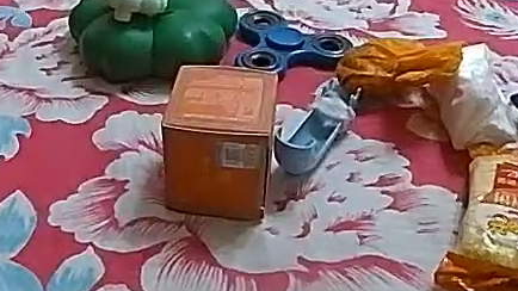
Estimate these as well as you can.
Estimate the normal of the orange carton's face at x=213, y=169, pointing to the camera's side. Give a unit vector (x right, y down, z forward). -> (-0.10, 0.55, -0.83)
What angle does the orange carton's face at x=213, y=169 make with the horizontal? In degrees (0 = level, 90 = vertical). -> 87 degrees
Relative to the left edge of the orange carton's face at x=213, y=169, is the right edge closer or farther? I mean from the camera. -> closer
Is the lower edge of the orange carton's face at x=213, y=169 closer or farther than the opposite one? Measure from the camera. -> farther
